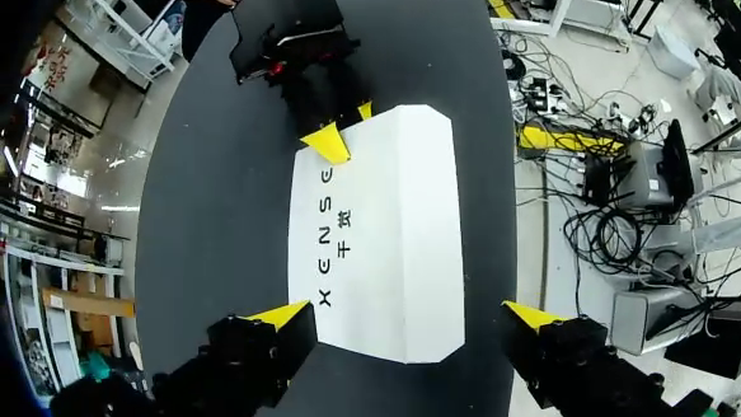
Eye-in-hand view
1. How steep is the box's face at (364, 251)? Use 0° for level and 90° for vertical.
27 degrees
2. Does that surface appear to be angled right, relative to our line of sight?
no
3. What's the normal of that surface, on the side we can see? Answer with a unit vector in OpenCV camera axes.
x=-0.67, y=-0.17, z=-0.73
